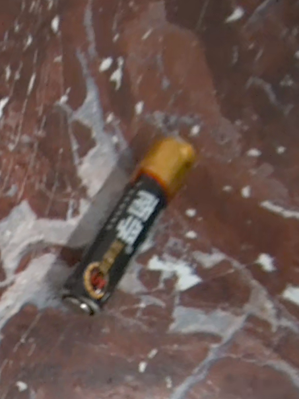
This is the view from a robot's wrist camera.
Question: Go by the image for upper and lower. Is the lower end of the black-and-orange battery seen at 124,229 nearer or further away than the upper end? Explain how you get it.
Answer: Ends: lower 75,307; upper 180,139
Axis, upper to lower (right, down, forward): [-0.42, 0.75, -0.52]
Result: nearer

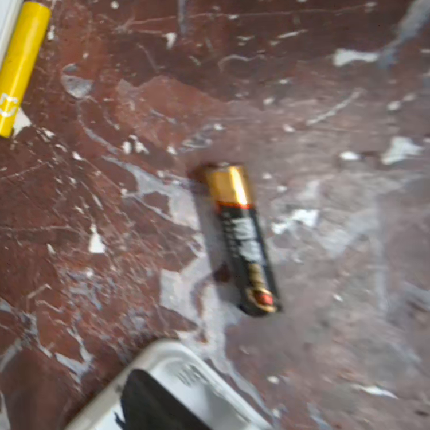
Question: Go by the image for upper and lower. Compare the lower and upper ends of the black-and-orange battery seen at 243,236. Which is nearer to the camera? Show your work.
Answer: Ends: upper 224,163; lower 264,316
Axis, lower to upper (right, down, forward): [-0.20, -0.97, -0.13]
Result: the upper end

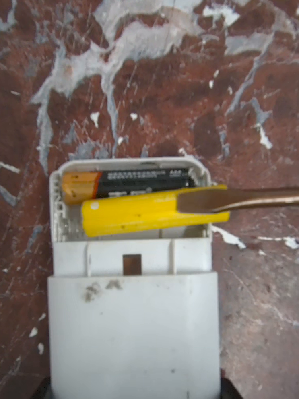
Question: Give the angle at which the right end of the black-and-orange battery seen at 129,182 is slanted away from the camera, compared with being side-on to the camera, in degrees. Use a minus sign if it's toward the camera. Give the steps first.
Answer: Ends: right 195,176; left 62,189
Axis, left to right (right, down, forward): [0.99, -0.09, 0.13]
Result: 4

